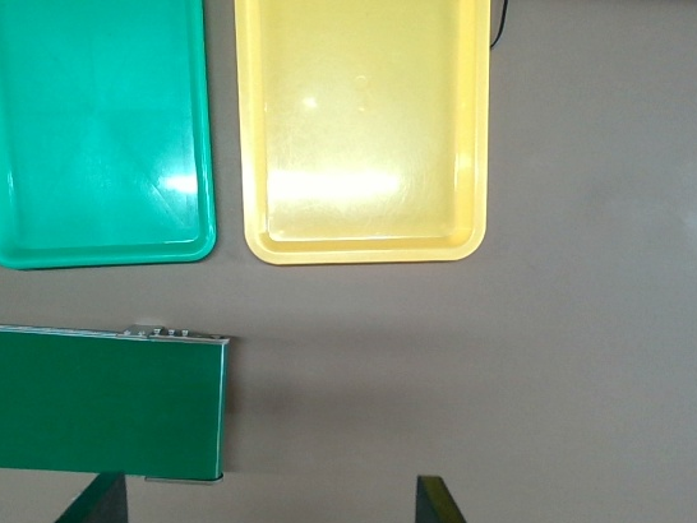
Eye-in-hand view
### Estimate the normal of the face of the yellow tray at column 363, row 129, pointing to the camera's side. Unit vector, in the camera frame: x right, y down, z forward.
x=0.09, y=0.04, z=-0.99

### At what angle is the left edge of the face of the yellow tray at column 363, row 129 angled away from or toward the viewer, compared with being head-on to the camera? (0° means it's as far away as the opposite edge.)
toward by 7 degrees

